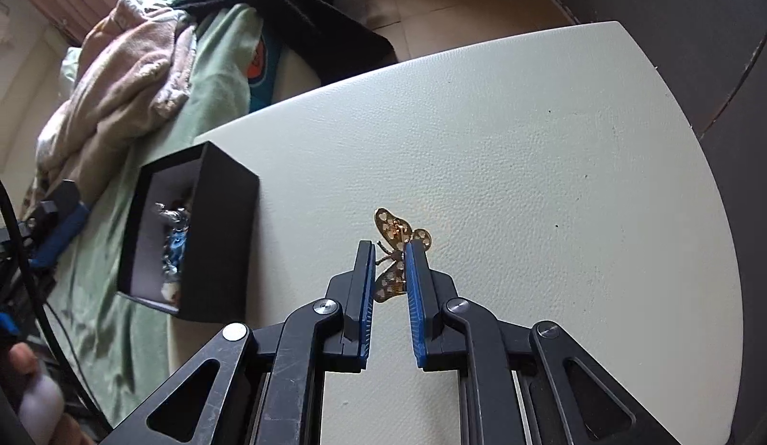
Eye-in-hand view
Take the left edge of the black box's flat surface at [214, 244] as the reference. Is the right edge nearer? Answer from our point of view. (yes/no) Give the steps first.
Normal (right, down, forward): (0.96, -0.09, -0.27)
Result: No
